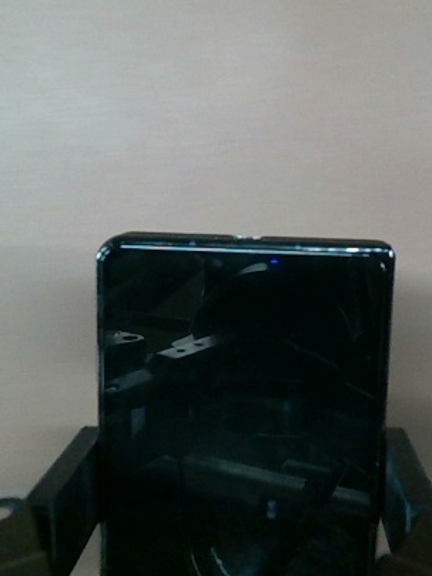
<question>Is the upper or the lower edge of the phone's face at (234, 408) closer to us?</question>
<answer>the upper edge</answer>
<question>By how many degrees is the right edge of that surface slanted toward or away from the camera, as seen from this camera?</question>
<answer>toward the camera by 4°</answer>
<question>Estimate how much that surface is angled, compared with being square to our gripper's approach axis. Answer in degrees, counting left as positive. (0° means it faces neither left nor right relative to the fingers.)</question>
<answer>0</answer>
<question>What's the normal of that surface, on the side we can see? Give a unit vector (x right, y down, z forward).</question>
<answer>[-0.11, 0.17, -0.98]</answer>
